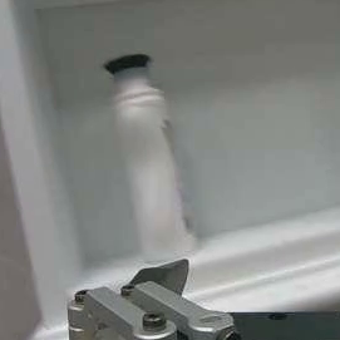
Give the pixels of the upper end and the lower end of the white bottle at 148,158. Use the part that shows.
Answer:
127,55 and 168,259
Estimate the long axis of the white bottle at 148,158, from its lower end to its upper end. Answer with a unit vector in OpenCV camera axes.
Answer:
[-0.20, -0.98, 0.03]
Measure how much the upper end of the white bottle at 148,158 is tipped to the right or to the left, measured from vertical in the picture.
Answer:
To the left by 11 degrees.
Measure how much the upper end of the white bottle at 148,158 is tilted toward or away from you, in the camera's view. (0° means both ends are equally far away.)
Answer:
Away from me by 4 degrees.
